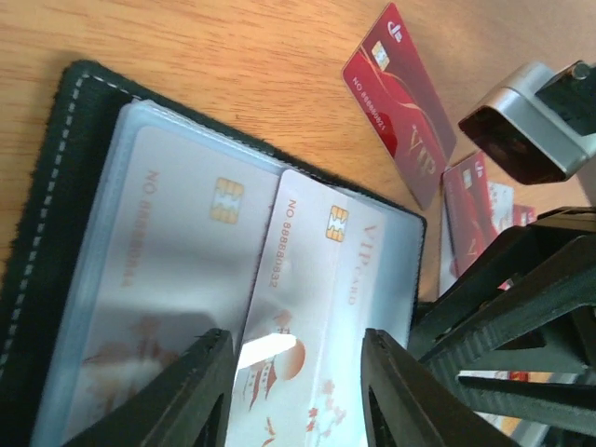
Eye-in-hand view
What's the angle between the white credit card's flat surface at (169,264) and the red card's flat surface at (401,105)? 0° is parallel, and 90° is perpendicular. 1°
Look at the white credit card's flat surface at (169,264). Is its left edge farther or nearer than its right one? Nearer
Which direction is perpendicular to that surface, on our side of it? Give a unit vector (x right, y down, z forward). (0.67, 0.05, -0.74)
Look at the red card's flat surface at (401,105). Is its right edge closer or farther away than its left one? Farther away
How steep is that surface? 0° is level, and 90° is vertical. 0°
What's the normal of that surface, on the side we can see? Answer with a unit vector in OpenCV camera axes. (0.67, 0.04, -0.75)
